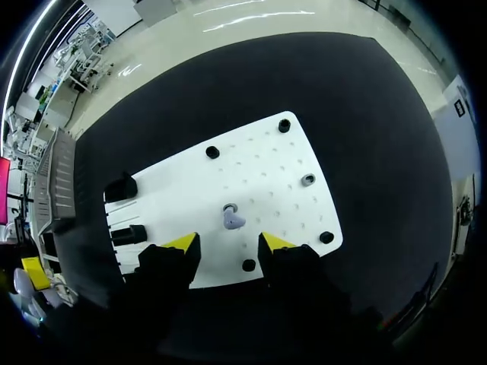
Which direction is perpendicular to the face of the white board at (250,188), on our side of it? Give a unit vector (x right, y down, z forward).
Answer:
[-0.13, -0.16, -0.98]
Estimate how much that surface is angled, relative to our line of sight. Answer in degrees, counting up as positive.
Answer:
7
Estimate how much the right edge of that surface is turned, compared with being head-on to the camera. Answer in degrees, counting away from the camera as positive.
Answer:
-5
